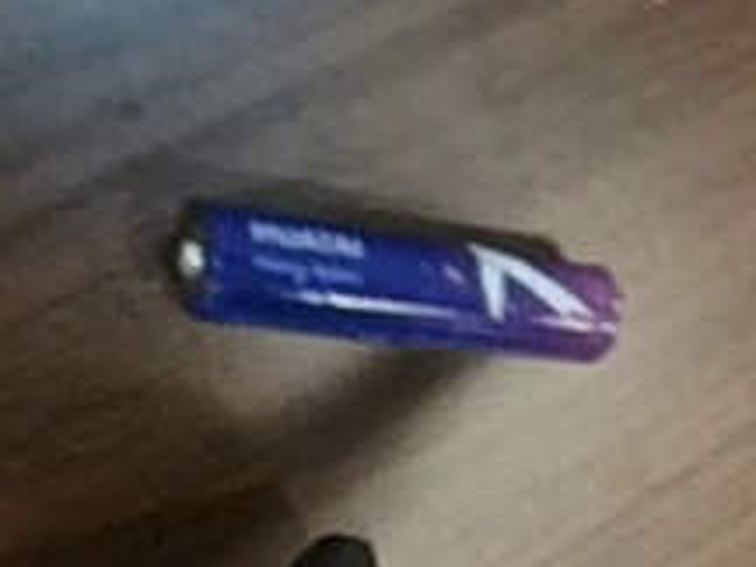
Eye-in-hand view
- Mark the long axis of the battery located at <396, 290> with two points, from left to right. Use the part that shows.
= <175, 254> and <619, 318>
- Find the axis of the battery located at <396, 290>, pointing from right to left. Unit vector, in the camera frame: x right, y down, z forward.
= [-0.91, -0.13, -0.40]
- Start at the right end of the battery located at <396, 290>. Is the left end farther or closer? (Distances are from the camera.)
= closer
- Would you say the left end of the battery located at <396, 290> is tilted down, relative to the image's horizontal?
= no
